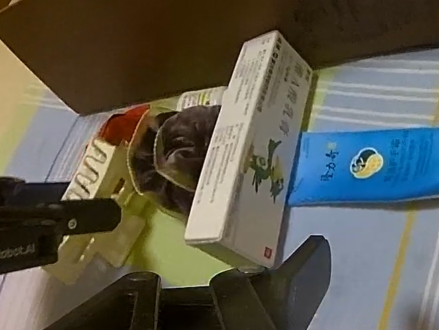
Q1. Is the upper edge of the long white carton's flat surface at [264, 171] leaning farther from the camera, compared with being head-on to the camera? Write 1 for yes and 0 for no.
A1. 1

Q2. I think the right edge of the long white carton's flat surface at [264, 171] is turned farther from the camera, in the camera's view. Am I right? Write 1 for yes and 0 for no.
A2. 1

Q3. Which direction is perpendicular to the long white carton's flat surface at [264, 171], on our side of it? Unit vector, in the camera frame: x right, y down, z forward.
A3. (0.66, -0.14, -0.73)

